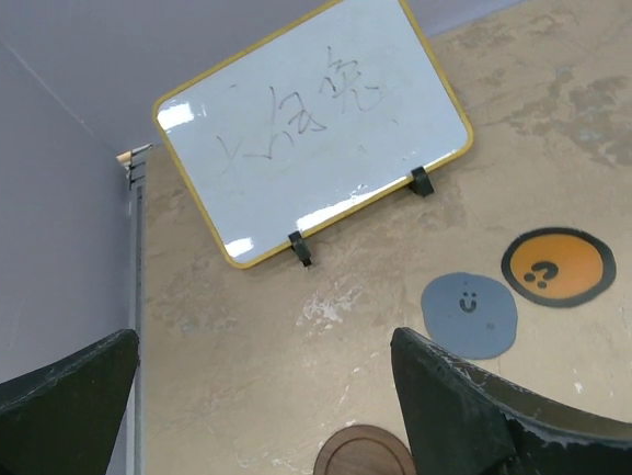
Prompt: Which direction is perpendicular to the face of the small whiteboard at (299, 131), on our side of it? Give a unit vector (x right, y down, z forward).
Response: (-0.01, -0.05, -1.00)

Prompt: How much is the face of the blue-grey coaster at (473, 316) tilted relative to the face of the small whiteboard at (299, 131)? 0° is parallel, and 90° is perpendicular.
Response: 32°.

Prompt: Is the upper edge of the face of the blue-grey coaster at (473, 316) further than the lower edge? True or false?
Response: True.

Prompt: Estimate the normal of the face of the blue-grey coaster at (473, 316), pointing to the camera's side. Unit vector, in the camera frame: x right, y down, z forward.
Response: (-0.25, -0.51, -0.82)

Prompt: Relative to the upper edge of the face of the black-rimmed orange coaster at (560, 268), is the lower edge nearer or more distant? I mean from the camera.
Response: Nearer.

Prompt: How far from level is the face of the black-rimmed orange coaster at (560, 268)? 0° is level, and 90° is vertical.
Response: 0°.

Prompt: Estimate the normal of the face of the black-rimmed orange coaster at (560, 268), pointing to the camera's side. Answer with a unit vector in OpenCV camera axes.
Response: (-0.26, -0.51, -0.82)

